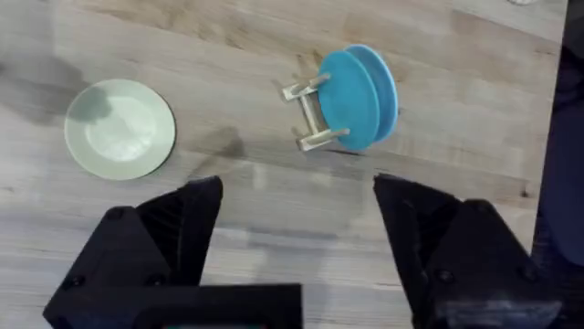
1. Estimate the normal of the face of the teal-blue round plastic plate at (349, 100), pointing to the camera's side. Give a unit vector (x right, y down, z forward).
[-0.88, 0.33, -0.35]
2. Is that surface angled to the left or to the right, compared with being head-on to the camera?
left
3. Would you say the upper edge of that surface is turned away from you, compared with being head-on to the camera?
no
